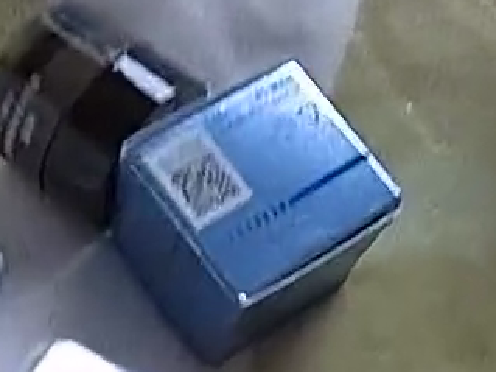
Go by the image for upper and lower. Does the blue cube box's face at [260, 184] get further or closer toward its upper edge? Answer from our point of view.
further

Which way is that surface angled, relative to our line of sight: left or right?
right

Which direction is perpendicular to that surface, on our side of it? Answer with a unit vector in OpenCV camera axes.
[0.17, -0.45, -0.88]

